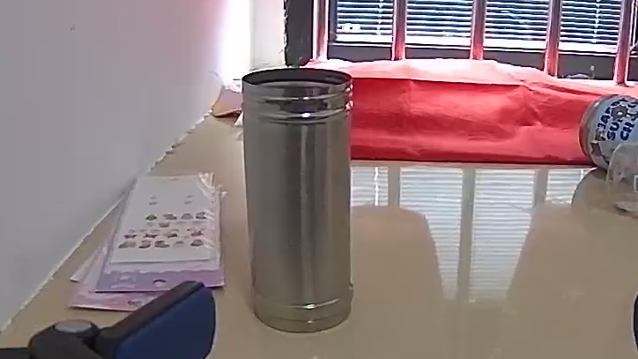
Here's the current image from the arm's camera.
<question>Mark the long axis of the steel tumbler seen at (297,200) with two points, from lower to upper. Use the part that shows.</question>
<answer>(301,332) and (297,67)</answer>
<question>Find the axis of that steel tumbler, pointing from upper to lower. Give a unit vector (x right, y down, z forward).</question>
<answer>[0.00, 0.96, 0.29]</answer>
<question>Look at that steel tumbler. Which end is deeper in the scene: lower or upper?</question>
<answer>The lower end</answer>
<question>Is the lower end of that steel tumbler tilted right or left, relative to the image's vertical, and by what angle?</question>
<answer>Right by 1 degree</answer>
